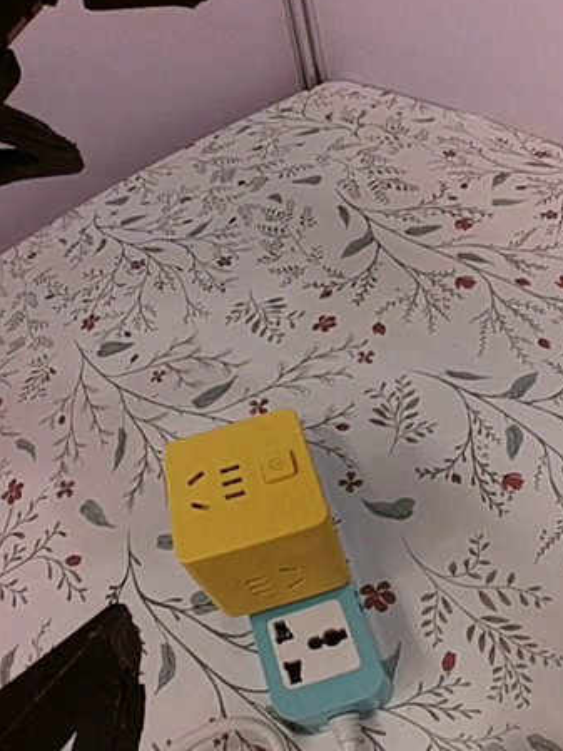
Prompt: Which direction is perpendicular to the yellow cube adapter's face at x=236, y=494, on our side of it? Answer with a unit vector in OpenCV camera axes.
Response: x=-0.22, y=-0.68, z=-0.70

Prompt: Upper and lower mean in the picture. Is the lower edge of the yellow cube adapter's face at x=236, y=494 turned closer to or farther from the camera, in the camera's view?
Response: closer to the camera

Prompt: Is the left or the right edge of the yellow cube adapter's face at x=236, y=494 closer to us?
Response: the right edge

